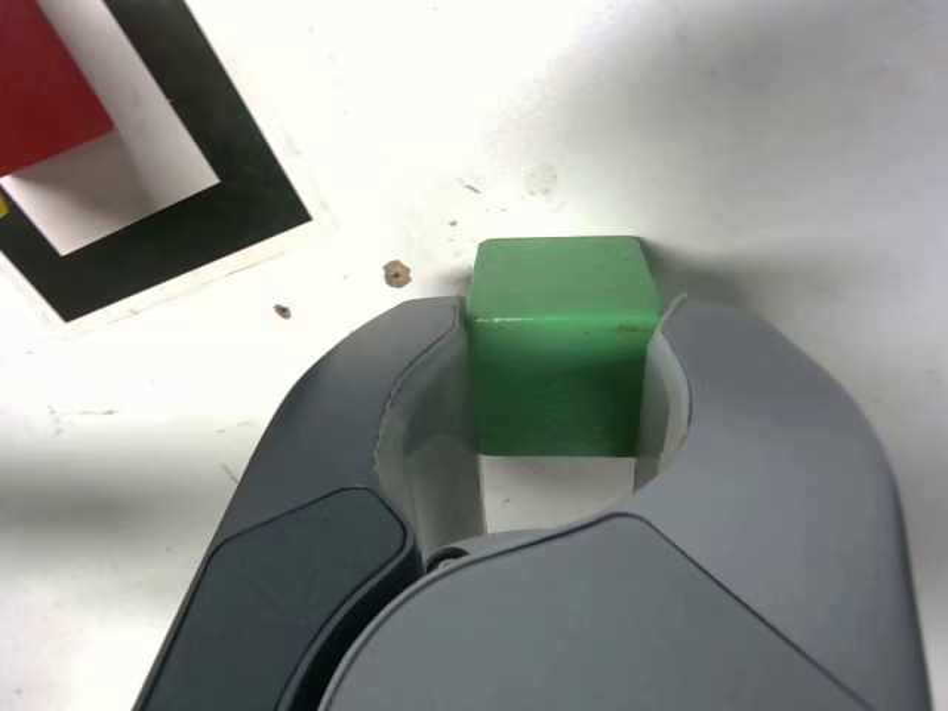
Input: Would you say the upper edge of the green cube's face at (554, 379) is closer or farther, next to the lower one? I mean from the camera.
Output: Closer
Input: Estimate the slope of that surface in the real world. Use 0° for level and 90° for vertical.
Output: 6 degrees
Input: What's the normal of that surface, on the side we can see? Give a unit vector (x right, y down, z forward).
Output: (-0.13, 0.48, -0.87)
